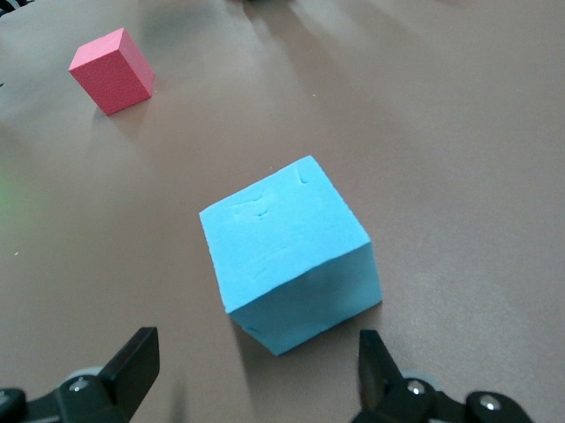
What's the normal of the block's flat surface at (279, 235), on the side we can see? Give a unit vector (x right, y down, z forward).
(-0.30, -0.58, -0.76)
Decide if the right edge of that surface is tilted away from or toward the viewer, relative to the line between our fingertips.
toward
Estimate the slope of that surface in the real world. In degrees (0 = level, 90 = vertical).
1°
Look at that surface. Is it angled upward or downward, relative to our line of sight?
up
